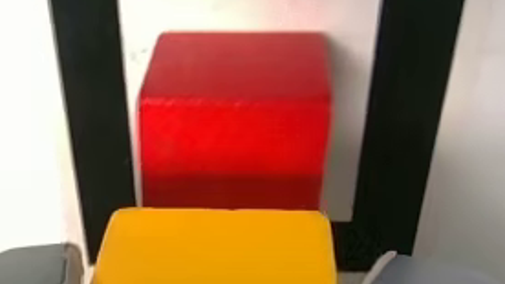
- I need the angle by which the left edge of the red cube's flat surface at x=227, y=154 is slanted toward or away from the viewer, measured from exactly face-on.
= away by 4°
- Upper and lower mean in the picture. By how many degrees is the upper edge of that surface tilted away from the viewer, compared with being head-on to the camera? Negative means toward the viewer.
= -25
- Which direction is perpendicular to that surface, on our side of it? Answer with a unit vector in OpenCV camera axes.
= [-0.03, 0.41, -0.91]
